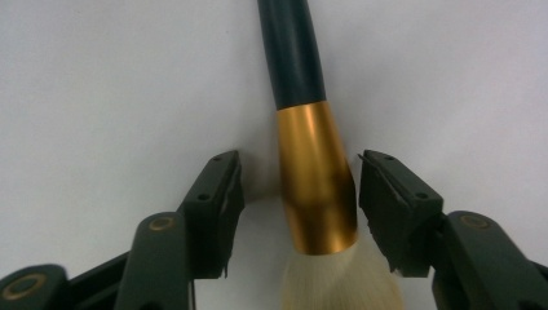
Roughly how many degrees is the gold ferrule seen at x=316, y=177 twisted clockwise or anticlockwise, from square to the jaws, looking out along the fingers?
11 deg anticlockwise
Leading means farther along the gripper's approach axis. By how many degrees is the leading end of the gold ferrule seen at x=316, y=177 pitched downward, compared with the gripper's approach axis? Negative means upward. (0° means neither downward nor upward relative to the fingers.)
-72
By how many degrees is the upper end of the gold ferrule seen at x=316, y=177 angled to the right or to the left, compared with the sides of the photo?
10 deg left
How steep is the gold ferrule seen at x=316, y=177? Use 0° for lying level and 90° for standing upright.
11 deg
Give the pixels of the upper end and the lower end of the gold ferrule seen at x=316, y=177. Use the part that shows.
x=304, y=105 and x=330, y=253
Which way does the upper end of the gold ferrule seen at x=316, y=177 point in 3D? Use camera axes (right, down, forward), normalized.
[-0.17, -0.98, 0.00]
